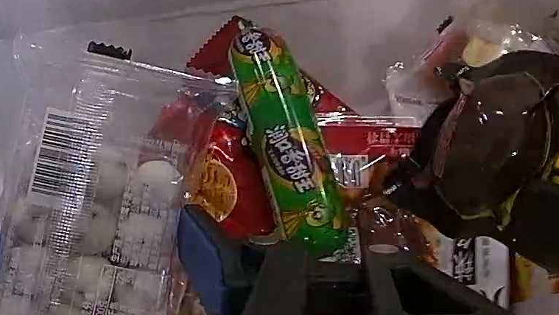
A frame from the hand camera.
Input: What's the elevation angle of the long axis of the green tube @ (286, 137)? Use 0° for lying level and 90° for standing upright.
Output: 0 degrees
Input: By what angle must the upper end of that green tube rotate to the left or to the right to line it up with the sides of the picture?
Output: turn it 17 degrees to the right
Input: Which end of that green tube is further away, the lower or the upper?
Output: the upper end
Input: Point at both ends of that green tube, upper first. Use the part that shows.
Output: (246, 18) and (320, 257)
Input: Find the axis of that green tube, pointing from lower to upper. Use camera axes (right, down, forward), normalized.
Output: x=-0.29, y=-0.93, z=0.22
